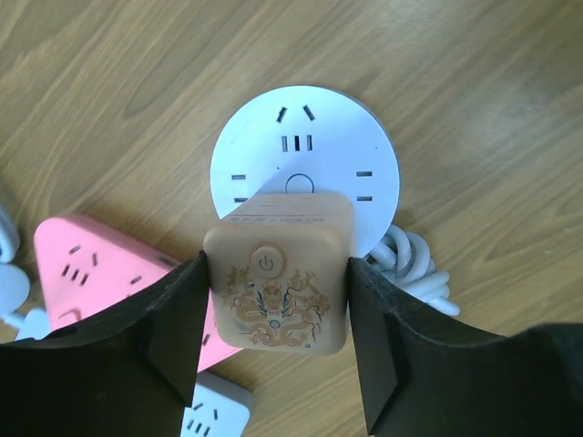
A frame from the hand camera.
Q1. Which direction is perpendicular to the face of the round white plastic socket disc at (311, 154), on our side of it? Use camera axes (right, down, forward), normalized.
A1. (-0.18, 0.33, -0.93)

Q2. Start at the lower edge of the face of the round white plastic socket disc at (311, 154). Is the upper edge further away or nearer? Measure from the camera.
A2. Nearer.

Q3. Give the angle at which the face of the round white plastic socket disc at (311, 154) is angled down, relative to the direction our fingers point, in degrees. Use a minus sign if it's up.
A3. -31

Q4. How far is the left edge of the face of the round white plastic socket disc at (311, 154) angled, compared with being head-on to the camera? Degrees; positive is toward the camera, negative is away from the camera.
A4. -7

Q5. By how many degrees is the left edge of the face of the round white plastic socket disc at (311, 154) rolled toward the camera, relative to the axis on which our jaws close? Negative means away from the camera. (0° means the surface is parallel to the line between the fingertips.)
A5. -10

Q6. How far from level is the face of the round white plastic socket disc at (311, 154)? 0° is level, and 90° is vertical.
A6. 2°.

